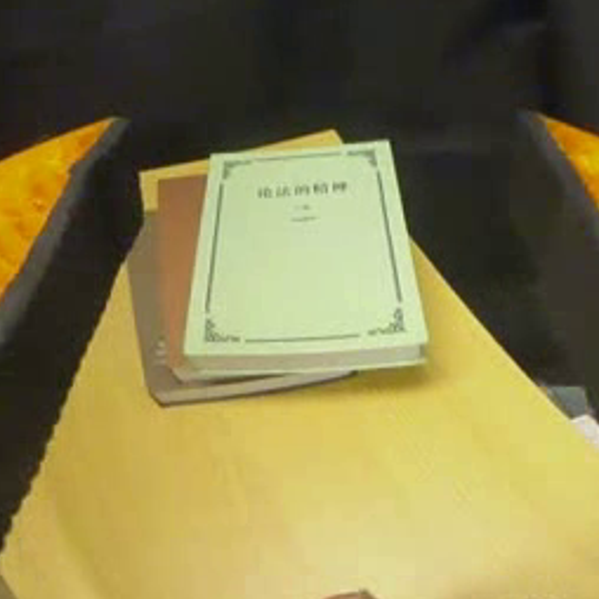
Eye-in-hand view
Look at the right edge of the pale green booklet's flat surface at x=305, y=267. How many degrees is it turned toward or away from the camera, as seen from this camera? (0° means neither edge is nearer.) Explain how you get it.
Normal (right, down, forward): x=-0.20, y=-0.50, z=-0.84
Result: 13 deg toward
